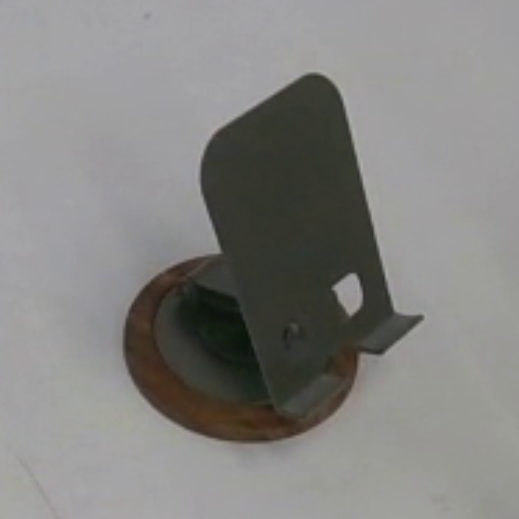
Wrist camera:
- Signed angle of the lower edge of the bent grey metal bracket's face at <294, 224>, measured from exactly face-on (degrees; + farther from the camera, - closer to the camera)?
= 7
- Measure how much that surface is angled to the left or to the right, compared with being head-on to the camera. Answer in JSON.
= {"direction": "right", "degrees": 45}
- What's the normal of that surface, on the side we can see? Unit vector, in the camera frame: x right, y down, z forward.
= x=0.68, y=0.10, z=-0.73
